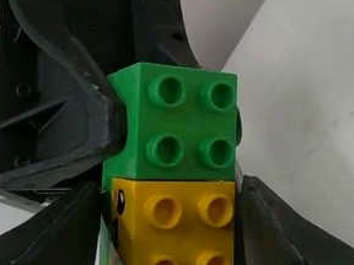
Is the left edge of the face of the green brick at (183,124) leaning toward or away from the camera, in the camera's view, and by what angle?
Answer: Toward by 22 degrees
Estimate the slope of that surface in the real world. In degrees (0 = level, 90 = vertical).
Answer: 89 degrees
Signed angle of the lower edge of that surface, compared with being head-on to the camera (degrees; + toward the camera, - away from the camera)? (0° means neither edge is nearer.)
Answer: 1
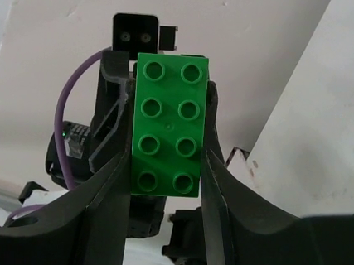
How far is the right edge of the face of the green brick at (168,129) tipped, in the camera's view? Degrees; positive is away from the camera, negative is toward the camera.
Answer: -2
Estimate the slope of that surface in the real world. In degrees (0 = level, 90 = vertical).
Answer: 81 degrees
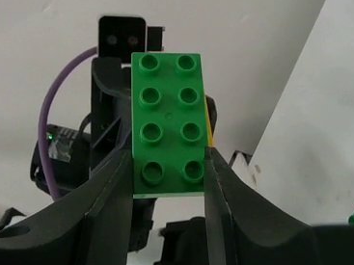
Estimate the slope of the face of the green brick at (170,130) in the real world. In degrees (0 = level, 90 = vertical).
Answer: 74 degrees
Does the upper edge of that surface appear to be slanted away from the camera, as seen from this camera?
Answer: Yes
